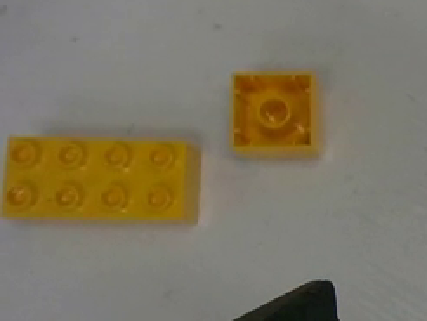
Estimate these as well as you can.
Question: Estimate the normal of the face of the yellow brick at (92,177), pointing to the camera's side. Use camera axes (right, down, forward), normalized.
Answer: [-0.28, -0.18, -0.94]

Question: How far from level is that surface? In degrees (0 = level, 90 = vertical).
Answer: 0 degrees

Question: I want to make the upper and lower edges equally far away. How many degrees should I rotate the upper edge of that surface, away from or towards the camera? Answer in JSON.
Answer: {"turn": "towards", "degrees": 10}

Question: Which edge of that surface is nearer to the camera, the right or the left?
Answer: the right edge

